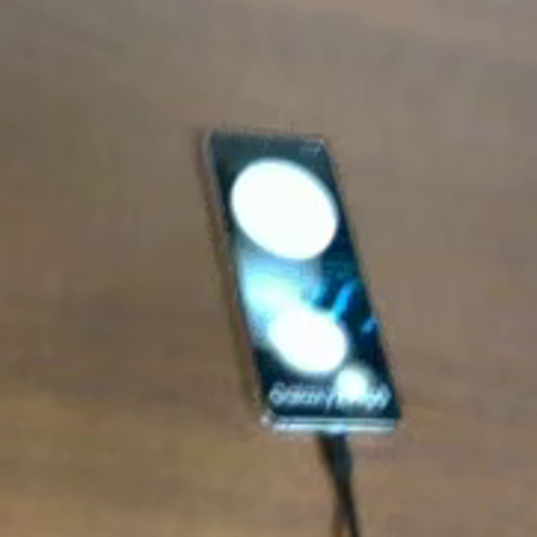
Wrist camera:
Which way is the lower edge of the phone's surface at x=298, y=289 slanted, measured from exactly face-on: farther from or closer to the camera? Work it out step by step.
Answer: Normal (right, down, forward): x=0.44, y=-0.49, z=-0.75
Result: closer
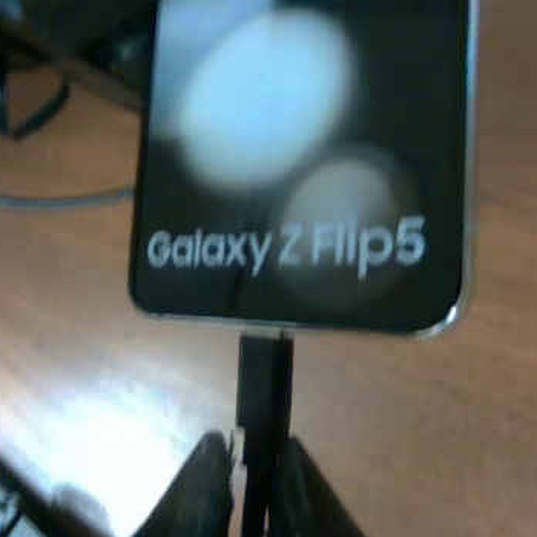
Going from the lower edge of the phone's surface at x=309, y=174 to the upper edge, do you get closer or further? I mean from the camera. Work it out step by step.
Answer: Normal (right, down, forward): x=-0.48, y=-0.16, z=-0.86
Result: further
